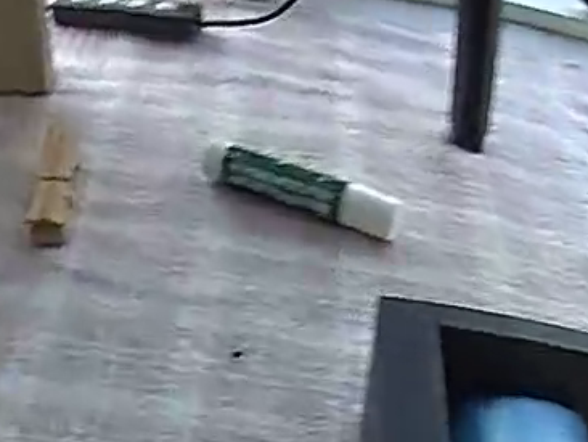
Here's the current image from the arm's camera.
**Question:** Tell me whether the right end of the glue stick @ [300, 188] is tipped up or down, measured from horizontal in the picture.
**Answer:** down

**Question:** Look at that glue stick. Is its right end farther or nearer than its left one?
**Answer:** nearer

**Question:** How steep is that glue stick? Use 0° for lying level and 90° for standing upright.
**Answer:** 1°

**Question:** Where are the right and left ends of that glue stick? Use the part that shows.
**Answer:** [396, 223] and [203, 157]

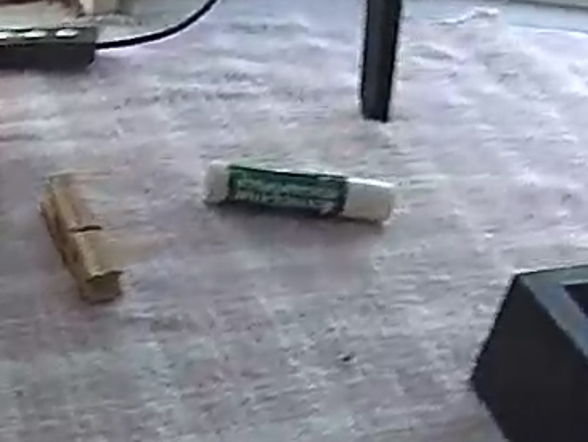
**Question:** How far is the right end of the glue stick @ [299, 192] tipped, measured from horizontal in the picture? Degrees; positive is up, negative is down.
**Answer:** -8

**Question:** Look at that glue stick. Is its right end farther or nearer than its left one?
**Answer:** farther

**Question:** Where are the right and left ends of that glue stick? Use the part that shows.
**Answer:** [394, 206] and [204, 180]

